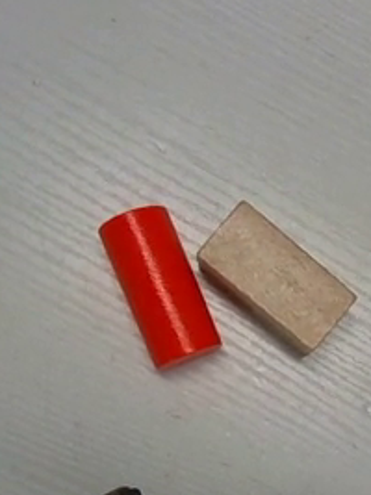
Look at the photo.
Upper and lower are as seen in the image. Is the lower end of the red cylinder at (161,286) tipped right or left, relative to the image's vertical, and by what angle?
20 degrees right
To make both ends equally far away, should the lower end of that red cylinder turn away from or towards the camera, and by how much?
turn it 10 degrees away from the camera
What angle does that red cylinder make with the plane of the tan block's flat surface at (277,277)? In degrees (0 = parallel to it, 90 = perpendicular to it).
1 degree
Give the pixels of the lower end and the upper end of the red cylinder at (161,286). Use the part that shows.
(188,359) and (132,209)
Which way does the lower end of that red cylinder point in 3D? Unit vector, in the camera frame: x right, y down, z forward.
(0.32, 0.93, -0.20)
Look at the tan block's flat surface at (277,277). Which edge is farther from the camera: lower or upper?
the upper edge
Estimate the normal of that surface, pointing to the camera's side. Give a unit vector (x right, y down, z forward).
(-0.05, -0.21, -0.98)
